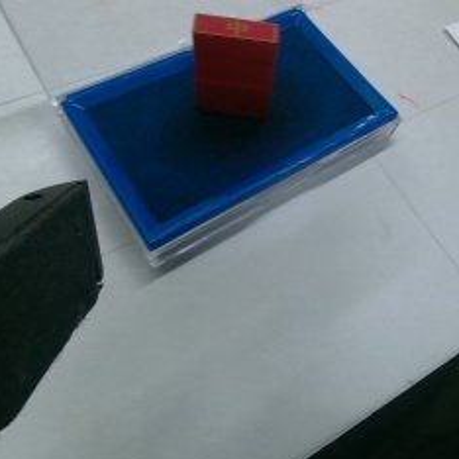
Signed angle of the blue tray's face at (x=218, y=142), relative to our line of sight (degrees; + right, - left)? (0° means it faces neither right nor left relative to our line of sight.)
0

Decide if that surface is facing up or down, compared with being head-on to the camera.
up

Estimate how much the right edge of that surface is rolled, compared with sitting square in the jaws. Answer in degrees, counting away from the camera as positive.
7

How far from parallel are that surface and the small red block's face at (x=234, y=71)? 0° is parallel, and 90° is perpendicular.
89 degrees

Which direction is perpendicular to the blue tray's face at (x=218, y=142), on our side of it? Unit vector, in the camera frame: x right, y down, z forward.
[0.01, -0.43, -0.90]

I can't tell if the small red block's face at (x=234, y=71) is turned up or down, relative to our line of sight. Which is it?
down

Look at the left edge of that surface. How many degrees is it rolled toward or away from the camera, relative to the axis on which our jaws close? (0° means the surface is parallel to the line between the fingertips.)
3 degrees away from the camera

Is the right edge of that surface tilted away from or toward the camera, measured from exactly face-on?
toward the camera

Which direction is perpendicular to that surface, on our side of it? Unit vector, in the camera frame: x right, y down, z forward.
[-0.11, 0.89, -0.44]

